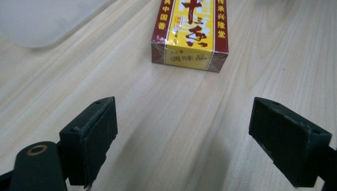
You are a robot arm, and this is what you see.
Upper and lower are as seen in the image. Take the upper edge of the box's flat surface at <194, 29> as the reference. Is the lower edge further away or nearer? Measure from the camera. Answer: nearer
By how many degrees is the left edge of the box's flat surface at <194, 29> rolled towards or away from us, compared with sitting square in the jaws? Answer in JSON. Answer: {"direction": "towards", "degrees": 2}
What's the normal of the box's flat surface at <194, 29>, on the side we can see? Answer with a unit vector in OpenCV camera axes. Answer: [0.04, -0.47, -0.88]
